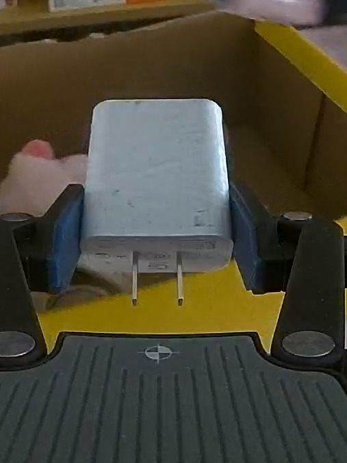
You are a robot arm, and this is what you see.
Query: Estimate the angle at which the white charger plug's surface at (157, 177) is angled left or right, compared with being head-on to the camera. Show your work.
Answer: Normal (right, down, forward): [-0.03, -0.53, -0.85]
Result: 4° left
